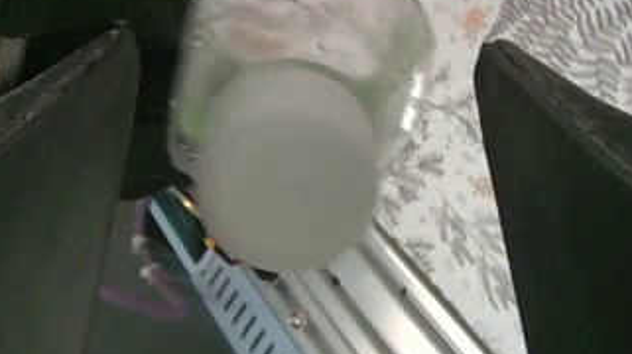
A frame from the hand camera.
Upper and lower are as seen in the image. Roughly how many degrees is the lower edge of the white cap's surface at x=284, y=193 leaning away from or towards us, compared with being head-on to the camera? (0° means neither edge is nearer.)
away from us by 23°
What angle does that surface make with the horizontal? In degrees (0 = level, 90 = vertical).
43°
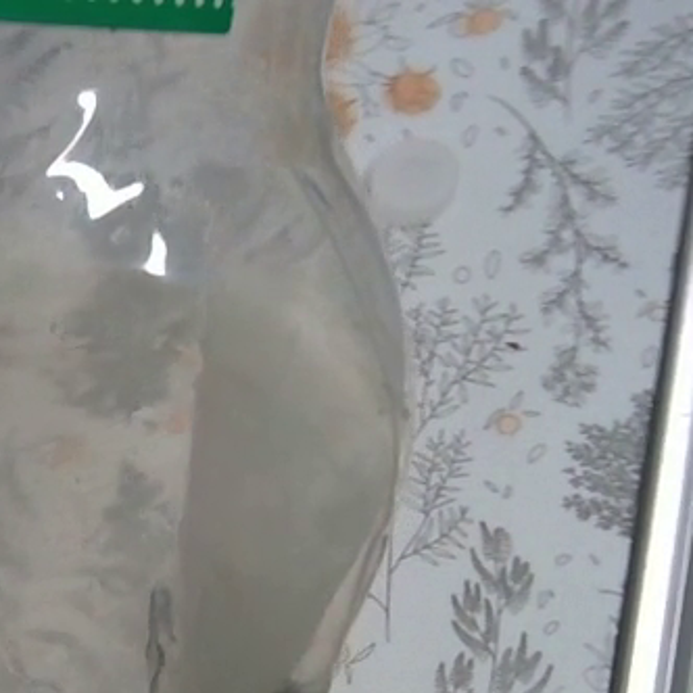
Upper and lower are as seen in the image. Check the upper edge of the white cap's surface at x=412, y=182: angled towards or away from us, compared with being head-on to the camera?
away from us
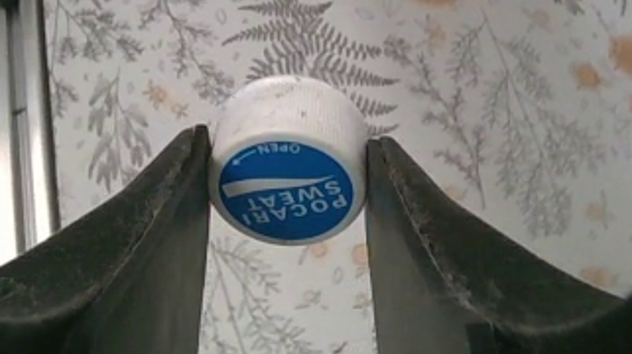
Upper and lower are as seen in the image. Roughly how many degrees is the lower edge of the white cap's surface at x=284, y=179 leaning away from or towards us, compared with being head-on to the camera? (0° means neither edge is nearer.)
away from us by 37°
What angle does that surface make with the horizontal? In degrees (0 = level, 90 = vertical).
55°
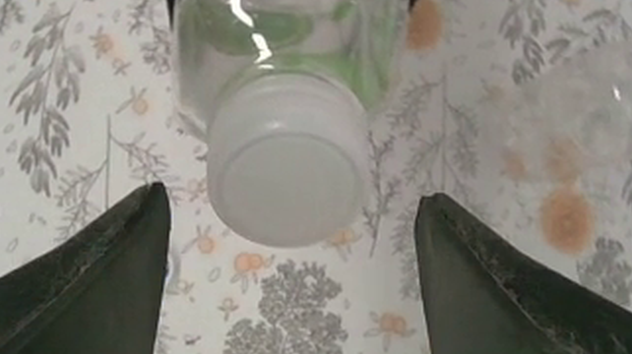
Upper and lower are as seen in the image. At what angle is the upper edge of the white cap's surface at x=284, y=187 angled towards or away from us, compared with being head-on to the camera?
towards us by 35°
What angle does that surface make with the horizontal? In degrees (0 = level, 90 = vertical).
43°
